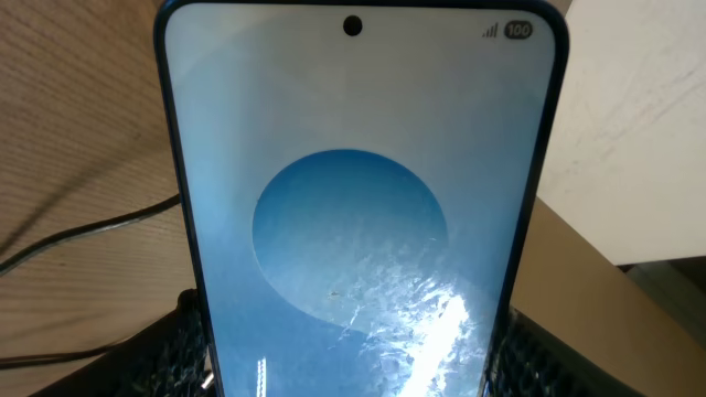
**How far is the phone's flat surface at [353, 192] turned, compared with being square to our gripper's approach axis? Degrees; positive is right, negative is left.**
-3

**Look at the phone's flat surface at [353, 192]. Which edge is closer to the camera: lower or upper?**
upper

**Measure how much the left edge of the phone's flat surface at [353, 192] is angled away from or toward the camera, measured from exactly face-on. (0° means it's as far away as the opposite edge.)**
away by 4 deg

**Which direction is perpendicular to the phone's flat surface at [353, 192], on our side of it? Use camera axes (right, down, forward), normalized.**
(-0.07, 0.37, -0.93)

